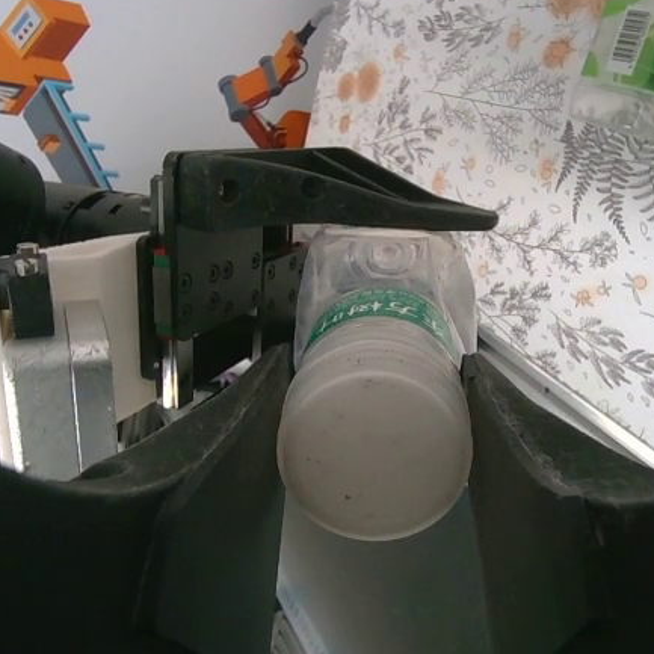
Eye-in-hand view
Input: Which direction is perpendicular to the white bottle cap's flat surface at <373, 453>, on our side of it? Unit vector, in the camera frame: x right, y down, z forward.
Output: x=-0.10, y=0.22, z=-0.97
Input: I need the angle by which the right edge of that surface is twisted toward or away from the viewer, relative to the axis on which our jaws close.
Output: 0 degrees
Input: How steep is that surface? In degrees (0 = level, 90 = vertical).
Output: 54 degrees
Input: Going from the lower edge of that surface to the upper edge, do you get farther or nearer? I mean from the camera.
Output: nearer
